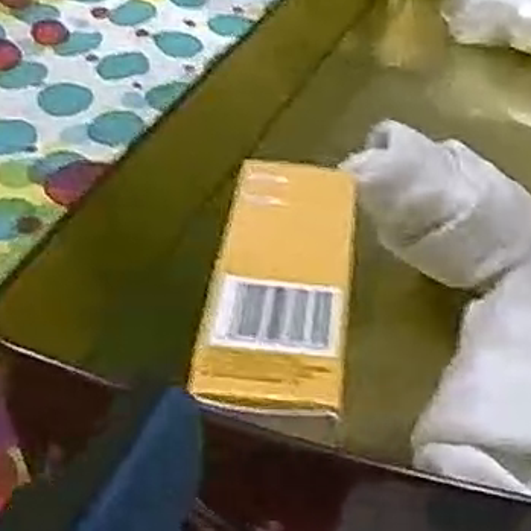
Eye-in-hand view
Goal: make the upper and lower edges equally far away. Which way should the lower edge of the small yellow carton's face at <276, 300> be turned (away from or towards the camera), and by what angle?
turn it 49° away from the camera
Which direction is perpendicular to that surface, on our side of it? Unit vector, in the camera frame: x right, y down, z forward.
[0.02, -0.78, -0.62]
